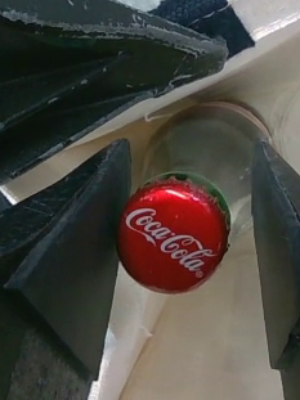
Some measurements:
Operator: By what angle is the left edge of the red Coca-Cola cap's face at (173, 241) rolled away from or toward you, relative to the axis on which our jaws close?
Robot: away by 1 deg
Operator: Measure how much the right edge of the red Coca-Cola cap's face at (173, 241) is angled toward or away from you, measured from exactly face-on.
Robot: toward by 6 deg
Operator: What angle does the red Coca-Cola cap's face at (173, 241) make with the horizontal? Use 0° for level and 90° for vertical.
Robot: 4 deg
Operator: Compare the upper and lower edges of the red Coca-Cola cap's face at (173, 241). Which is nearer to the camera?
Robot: upper
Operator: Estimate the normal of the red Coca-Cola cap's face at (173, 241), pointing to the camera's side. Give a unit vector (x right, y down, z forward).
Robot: [-0.15, 0.20, -0.97]
